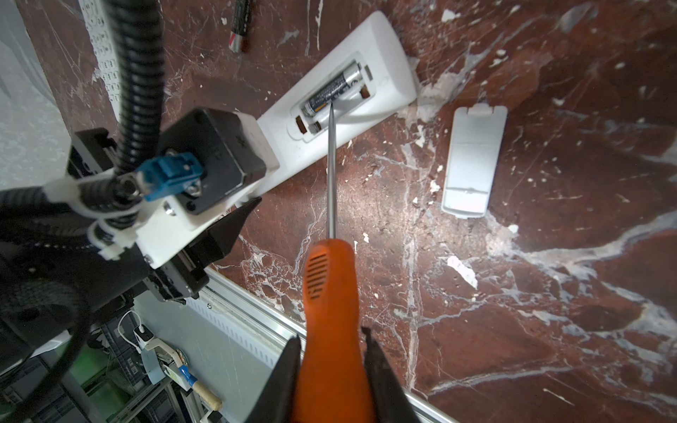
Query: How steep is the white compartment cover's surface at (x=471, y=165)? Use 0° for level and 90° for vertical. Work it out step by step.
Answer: Normal (right, down, forward): [-0.50, 0.38, -0.78]
Up: [-0.47, 0.37, -0.80]
Result: 2°
